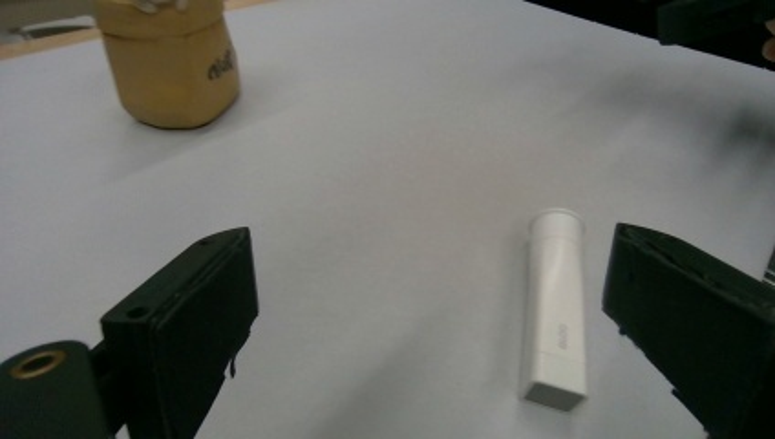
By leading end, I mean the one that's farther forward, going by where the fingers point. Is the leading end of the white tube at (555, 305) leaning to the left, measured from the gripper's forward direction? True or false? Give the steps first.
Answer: Ends: upper (554, 209); lower (555, 408)
Axis, lower to upper (right, down, forward): [0.27, -0.70, 0.66]
Fingers: [0.00, -0.30, 0.95]
Result: false
